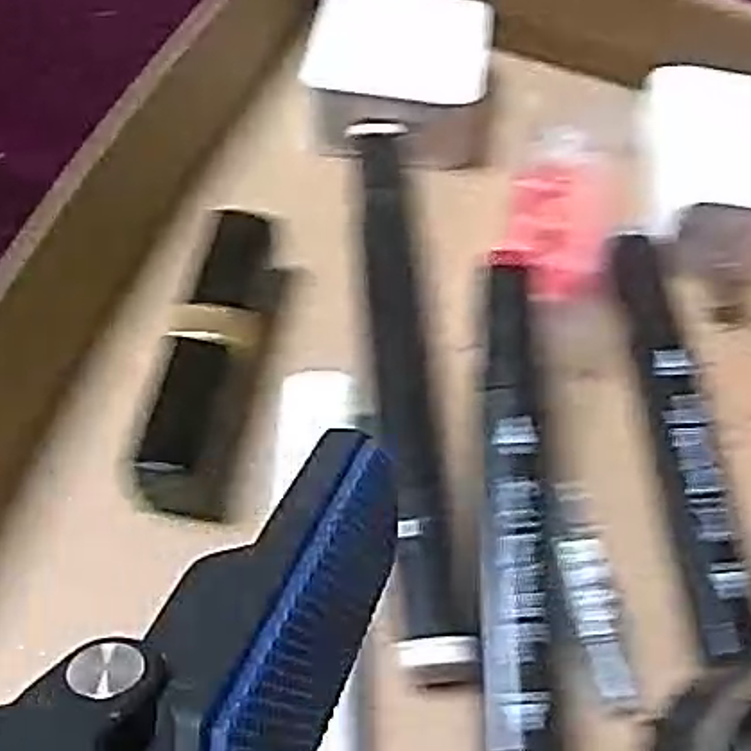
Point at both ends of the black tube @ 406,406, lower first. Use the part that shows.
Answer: 451,685 and 376,123
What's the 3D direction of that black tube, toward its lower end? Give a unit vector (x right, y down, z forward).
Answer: x=0.08, y=0.81, z=-0.59
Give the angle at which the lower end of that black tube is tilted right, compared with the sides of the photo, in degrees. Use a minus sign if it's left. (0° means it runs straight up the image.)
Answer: 8
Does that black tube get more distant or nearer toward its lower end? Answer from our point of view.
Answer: nearer
